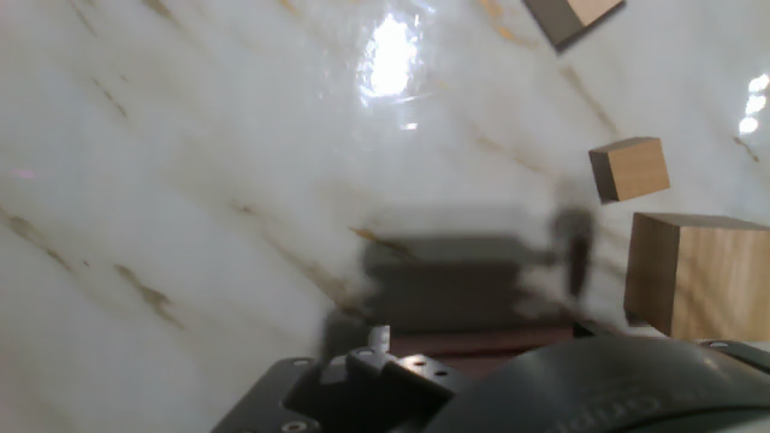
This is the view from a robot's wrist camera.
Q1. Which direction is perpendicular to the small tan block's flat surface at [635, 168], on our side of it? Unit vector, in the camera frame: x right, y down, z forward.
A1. (-0.02, 0.12, -0.99)

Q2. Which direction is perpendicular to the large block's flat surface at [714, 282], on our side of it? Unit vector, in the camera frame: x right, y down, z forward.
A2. (-0.01, 0.16, -0.99)

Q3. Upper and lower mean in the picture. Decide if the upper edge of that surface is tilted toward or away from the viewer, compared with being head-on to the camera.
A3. Toward the viewer.

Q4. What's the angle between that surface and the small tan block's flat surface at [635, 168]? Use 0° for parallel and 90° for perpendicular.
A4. 3°.

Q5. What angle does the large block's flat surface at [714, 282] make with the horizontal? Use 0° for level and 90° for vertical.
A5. 1°.

